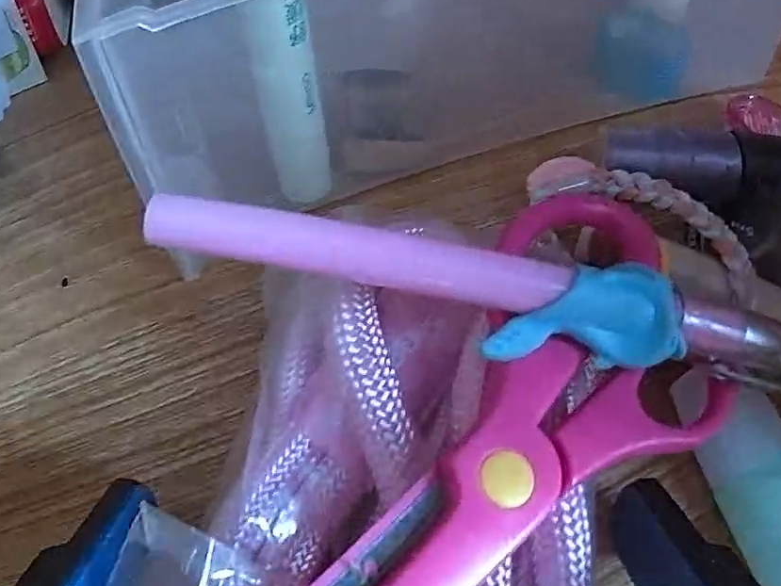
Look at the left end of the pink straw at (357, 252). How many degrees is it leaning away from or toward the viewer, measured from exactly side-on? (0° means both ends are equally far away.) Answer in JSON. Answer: {"direction": "toward", "degrees": 2}
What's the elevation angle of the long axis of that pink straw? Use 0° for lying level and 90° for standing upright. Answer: 14°
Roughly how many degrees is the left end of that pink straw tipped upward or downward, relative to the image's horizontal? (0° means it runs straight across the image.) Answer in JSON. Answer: {"direction": "up", "degrees": 12}
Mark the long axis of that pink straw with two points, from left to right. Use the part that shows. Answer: (145, 211) and (568, 300)
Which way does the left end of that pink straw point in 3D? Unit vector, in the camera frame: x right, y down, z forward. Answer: (-0.97, -0.21, -0.10)
